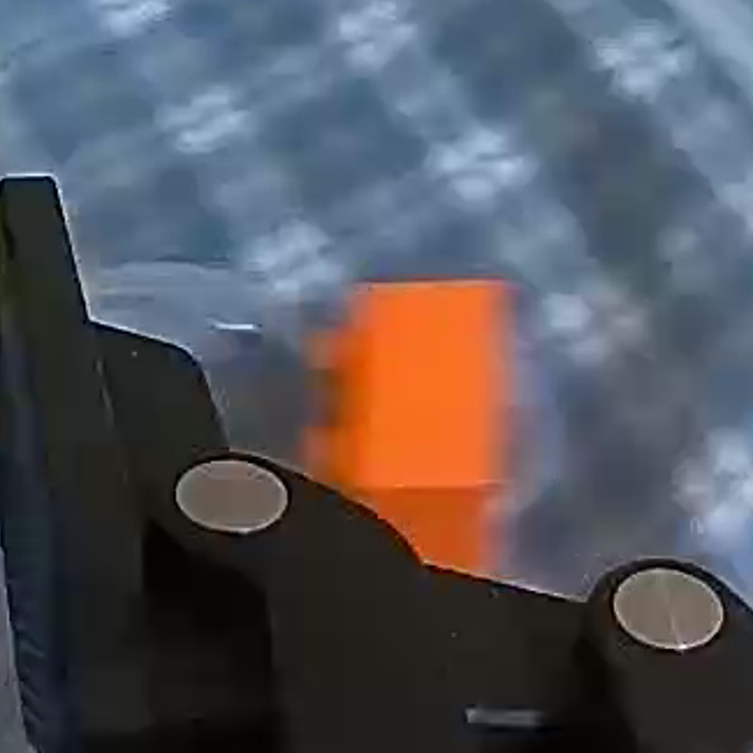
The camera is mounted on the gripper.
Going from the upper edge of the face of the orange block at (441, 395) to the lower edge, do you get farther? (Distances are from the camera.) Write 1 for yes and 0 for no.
0
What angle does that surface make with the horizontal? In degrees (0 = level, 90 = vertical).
6 degrees
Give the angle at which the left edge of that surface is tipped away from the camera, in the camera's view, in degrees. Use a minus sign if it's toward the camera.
-4
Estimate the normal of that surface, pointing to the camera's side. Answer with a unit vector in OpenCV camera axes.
[0.02, -0.48, -0.88]
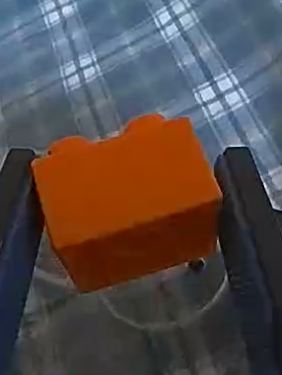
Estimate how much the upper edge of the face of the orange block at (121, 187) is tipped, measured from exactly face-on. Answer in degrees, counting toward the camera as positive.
-23
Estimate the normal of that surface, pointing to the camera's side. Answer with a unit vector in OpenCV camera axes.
[-0.11, -0.38, -0.92]
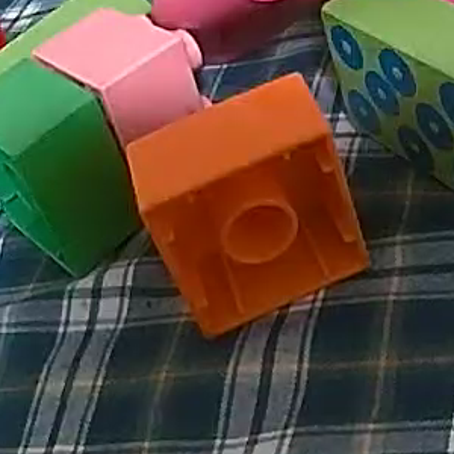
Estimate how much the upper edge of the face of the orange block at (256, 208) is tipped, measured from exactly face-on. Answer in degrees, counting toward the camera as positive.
37
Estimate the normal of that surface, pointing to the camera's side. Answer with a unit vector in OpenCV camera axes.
[0.22, 0.60, -0.77]
